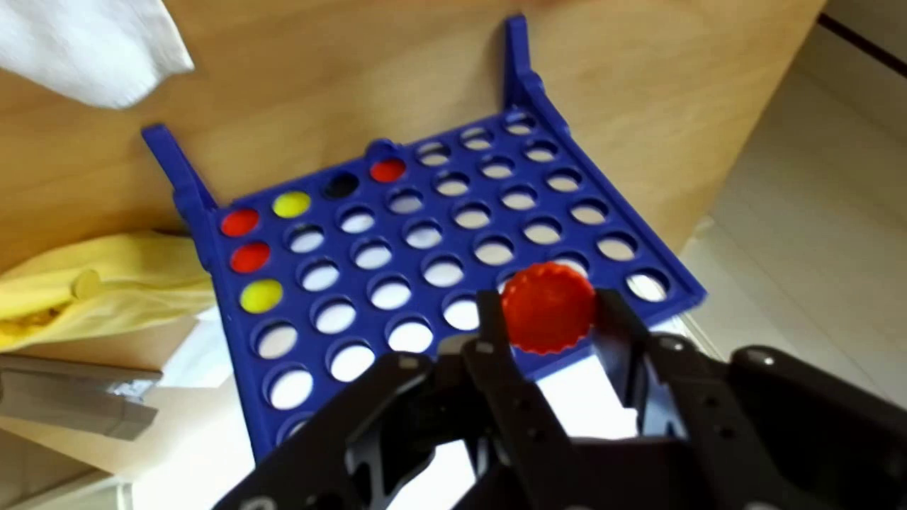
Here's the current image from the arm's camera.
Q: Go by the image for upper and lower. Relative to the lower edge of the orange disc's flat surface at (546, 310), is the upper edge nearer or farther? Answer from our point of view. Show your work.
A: Normal (right, down, forward): [-0.02, 0.27, -0.96]
Result: nearer
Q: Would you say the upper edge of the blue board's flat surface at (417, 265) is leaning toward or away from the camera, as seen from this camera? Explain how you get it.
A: Normal (right, down, forward): [-0.07, -0.58, -0.81]
Result: away from the camera
